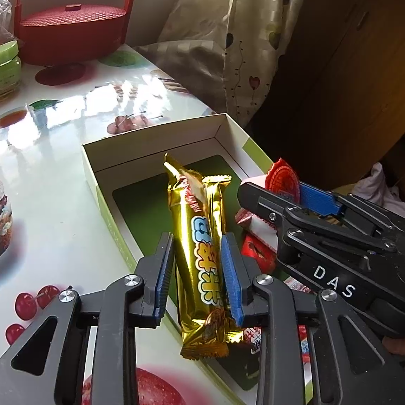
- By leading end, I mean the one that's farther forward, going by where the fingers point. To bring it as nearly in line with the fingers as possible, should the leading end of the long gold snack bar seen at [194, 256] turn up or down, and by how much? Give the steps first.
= Ends: upper [181, 152]; lower [208, 358]
Axis, lower to upper (right, down, forward): [-0.14, -0.84, 0.52]
Fingers: [-0.04, -0.34, 0.94]
Result: turn it 38 degrees down
